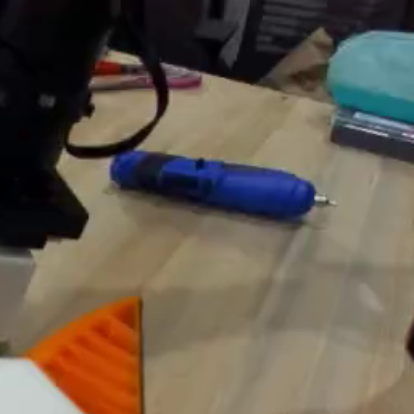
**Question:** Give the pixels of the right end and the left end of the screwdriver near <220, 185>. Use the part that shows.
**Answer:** <334, 205> and <111, 165>

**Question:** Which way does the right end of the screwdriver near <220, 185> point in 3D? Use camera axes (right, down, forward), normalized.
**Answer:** (0.98, 0.19, -0.10)

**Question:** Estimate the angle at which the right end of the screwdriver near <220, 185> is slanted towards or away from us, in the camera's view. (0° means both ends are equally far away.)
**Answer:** towards by 5 degrees

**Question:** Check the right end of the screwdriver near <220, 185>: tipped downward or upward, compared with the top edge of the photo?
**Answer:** down

